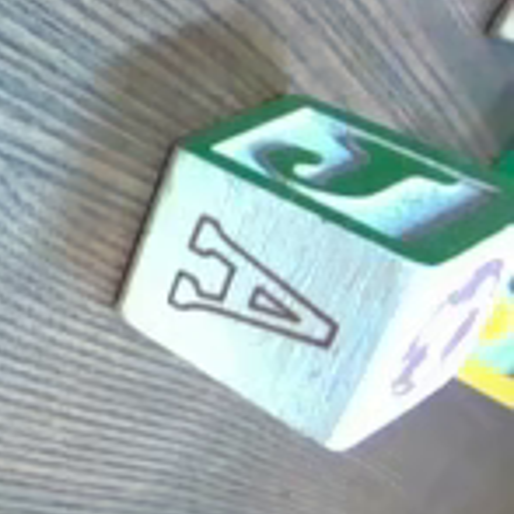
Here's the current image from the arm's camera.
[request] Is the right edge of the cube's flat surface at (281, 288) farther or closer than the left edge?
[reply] closer
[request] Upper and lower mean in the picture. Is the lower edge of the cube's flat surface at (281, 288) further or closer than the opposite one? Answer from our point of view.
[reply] further
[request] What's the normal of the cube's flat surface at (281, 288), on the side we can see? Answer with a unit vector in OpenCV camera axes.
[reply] x=-0.46, y=0.34, z=-0.82
